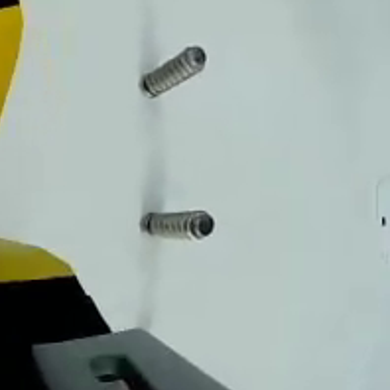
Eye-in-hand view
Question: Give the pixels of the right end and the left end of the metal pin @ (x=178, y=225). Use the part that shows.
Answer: (x=214, y=224) and (x=142, y=224)

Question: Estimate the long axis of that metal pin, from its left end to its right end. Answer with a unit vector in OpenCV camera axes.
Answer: x=0.69, y=-0.03, z=-0.73

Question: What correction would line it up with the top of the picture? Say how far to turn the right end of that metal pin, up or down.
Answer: 0 degrees.

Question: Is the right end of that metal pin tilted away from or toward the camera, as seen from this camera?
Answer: Toward the camera.

